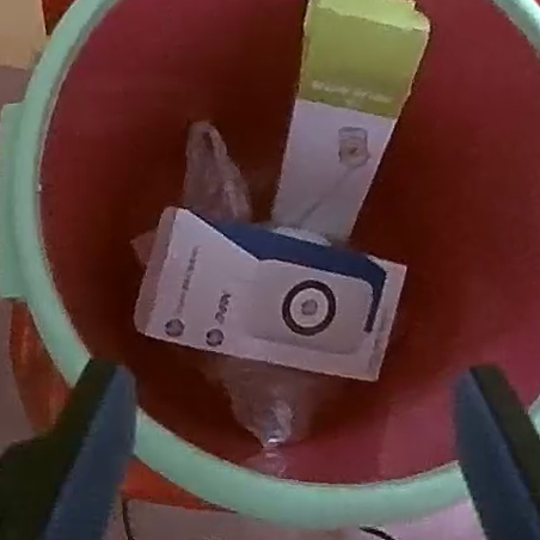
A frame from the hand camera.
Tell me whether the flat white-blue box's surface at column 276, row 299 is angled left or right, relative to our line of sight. right
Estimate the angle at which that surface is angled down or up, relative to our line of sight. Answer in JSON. {"direction": "down", "degrees": 12}
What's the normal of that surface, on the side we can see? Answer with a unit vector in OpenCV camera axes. [0.27, 0.16, -0.95]
